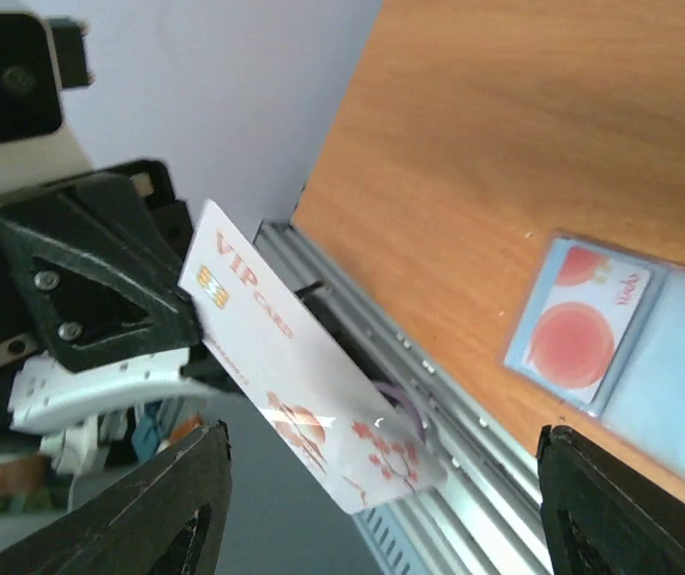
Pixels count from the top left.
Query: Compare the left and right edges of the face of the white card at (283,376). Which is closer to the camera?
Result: the right edge
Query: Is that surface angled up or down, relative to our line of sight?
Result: down
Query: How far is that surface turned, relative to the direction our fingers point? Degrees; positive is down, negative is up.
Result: 4
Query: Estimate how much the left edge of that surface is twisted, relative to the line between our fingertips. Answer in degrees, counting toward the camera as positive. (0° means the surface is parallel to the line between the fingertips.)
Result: -33
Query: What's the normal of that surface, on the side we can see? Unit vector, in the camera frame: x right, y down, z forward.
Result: [-0.61, 0.42, -0.67]
